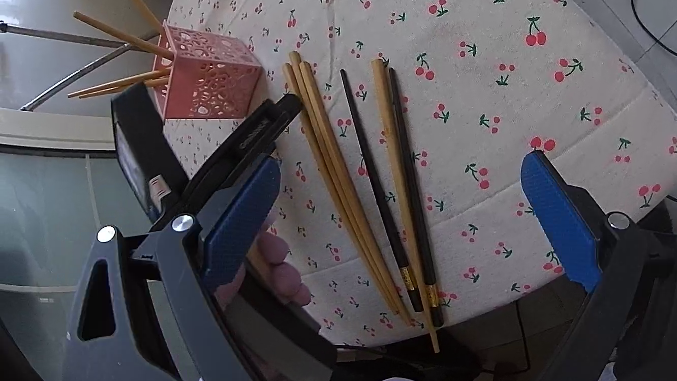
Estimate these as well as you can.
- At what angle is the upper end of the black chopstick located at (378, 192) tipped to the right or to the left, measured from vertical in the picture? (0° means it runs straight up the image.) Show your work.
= Ends: upper (342, 69); lower (421, 311)
Result: to the left by 18°
